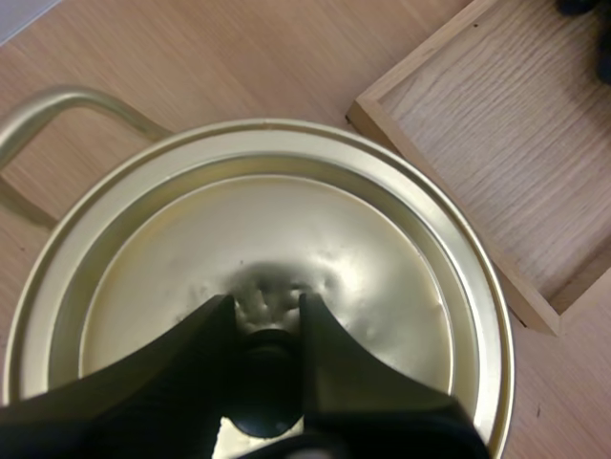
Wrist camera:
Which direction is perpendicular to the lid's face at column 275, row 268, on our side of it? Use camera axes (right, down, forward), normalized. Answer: x=0.04, y=-0.02, z=-1.00
